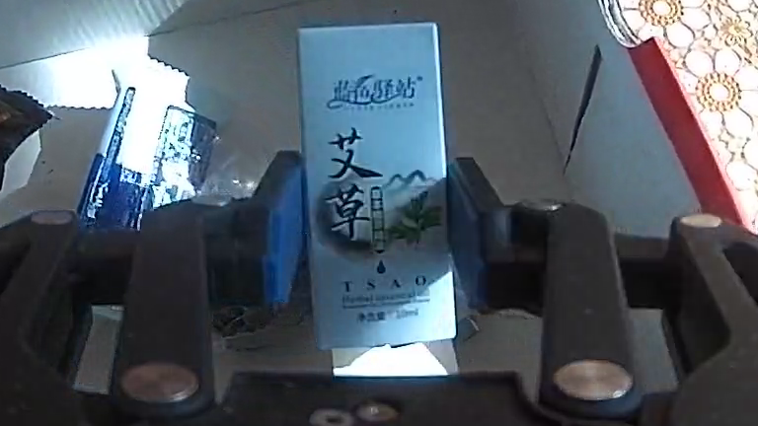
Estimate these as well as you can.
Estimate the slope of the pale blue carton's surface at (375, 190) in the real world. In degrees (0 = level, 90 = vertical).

25 degrees

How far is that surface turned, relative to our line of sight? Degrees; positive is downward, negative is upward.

2

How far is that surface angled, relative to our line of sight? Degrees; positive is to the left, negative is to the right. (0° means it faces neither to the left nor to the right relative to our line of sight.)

-1

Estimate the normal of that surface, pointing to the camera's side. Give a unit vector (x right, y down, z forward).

(0.03, 0.07, -1.00)

